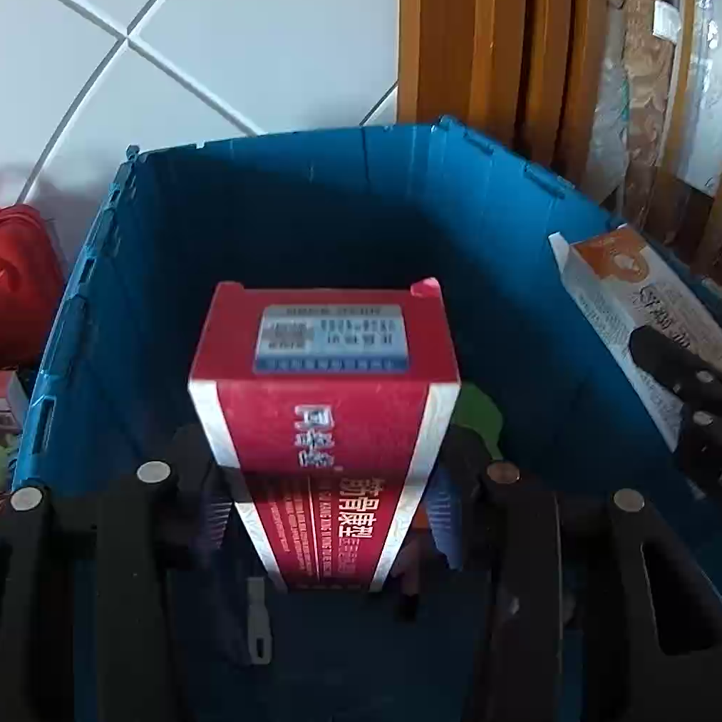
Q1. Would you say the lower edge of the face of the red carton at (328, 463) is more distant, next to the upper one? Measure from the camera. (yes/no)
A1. yes

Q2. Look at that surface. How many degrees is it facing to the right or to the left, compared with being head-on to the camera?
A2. 0 degrees

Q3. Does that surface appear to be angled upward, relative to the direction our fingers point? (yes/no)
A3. no

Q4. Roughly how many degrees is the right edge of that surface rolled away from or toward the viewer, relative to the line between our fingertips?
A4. 1 degree toward the viewer

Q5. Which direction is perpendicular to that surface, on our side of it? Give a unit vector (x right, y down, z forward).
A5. x=0.06, y=0.69, z=-0.72

